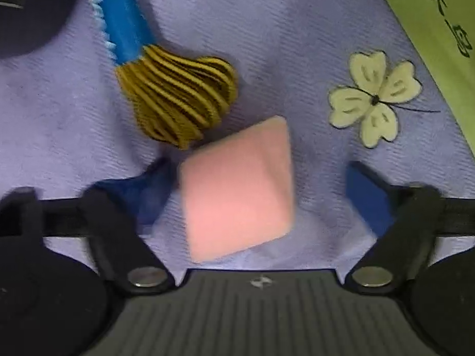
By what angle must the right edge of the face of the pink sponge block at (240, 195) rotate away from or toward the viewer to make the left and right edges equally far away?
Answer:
0°
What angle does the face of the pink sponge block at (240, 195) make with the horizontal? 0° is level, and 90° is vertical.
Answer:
2°
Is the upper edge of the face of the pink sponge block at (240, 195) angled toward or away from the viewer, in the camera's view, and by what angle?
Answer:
Toward the viewer by 17°
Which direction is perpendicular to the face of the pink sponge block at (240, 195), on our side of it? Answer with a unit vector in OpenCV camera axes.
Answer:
[0.00, 0.26, -0.97]
